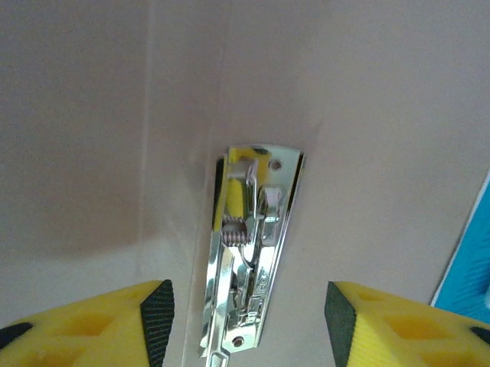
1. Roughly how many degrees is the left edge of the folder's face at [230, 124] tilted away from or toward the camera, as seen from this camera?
Toward by 20 degrees
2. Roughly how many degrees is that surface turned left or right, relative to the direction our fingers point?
Right by 23 degrees
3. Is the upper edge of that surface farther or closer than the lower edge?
Closer
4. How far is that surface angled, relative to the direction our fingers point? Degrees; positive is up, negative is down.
4
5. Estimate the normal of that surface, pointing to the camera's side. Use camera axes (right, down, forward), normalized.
x=0.38, y=0.40, z=-0.83
